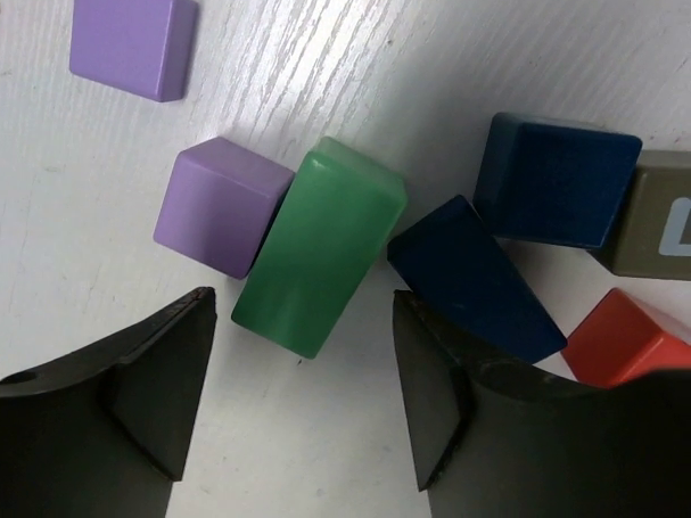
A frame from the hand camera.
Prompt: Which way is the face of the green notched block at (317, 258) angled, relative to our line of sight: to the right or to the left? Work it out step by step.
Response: Normal (right, down, forward): [-0.08, 0.38, -0.92]
Result: left

